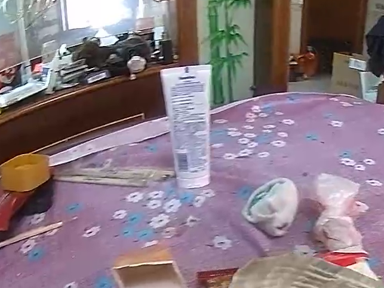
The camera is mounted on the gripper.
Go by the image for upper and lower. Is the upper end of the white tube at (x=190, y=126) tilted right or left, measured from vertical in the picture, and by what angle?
1° left.
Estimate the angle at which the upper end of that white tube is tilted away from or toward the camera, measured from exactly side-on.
12° toward the camera.
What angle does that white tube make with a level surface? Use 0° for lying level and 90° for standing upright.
82°.
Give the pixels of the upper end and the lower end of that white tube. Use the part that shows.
(x=190, y=65) and (x=192, y=188)
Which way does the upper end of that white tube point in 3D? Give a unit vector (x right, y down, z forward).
(-0.05, -0.97, -0.25)
